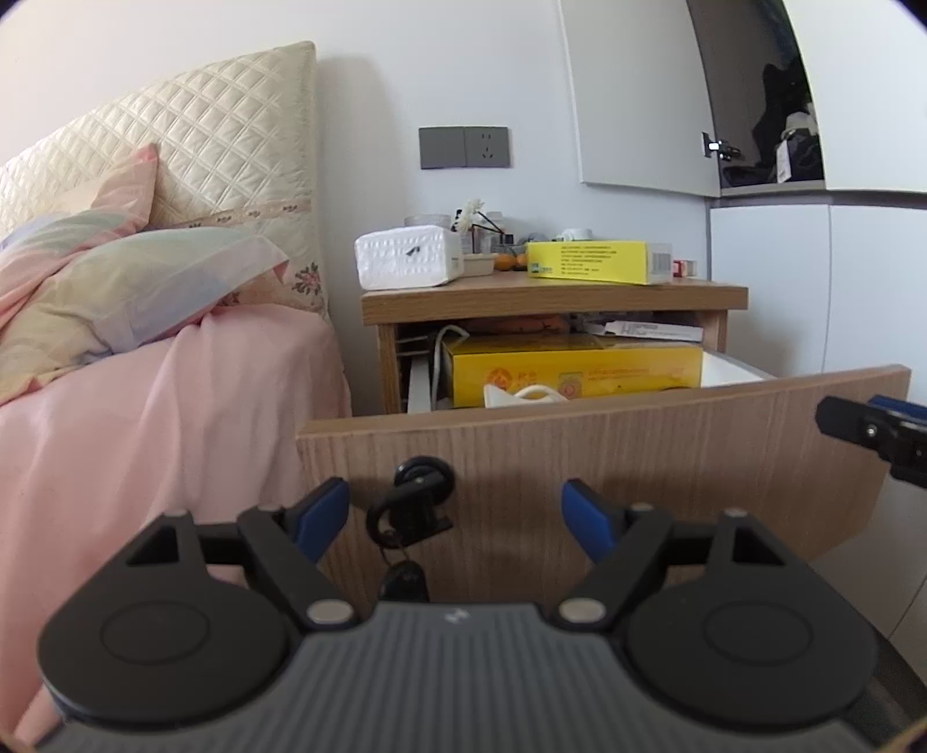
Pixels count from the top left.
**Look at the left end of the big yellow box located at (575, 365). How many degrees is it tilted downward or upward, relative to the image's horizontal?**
Upward by 1°.

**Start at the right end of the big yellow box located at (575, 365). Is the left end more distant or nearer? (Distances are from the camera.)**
Nearer.

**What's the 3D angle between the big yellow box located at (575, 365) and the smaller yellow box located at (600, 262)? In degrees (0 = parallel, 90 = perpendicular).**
63°.

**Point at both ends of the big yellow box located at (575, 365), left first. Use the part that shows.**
(445, 362) and (703, 369)

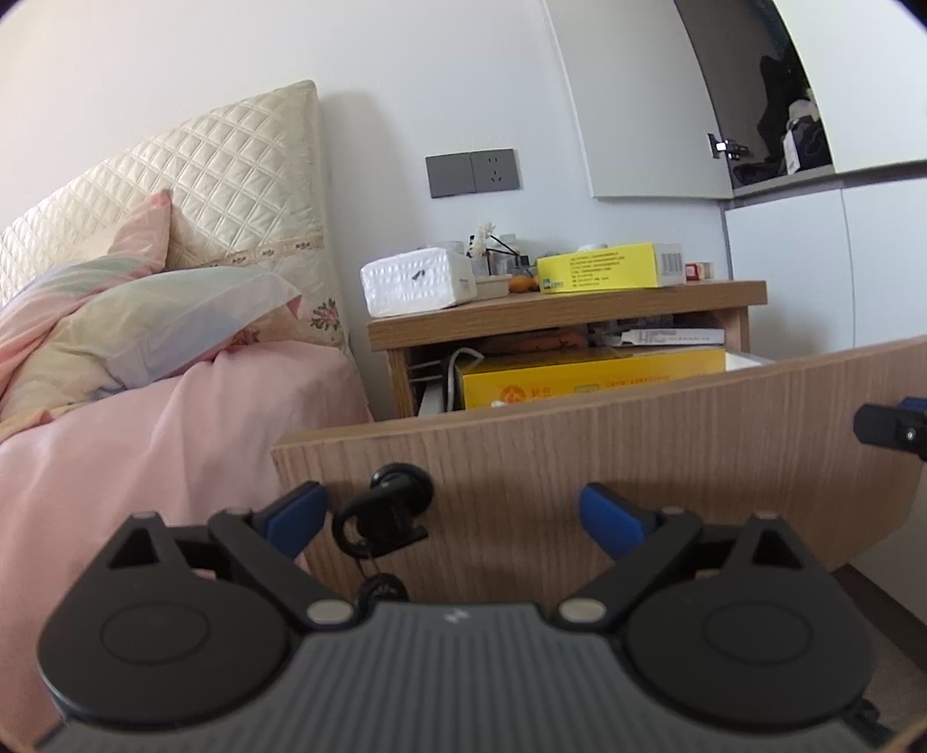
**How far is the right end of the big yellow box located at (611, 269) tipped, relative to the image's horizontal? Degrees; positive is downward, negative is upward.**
-5

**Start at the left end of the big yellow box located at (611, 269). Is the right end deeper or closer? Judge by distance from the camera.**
Closer.

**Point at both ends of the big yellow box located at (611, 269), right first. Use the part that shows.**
(683, 264) and (538, 277)

